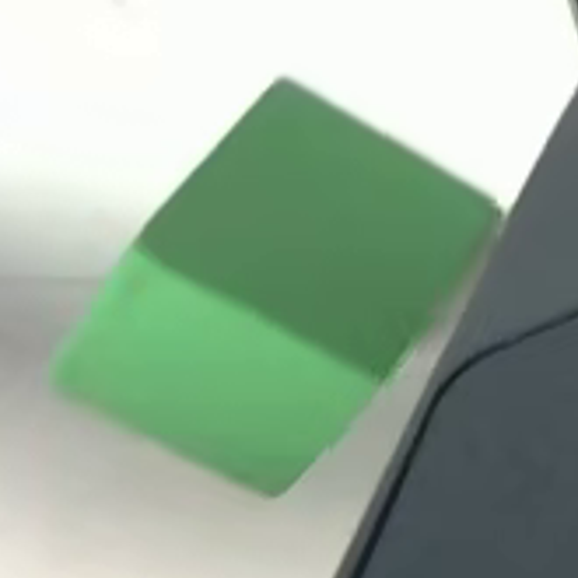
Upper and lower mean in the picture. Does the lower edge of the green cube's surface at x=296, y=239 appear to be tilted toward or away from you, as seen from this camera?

toward

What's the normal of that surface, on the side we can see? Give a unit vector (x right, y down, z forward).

(0.33, -0.48, -0.81)

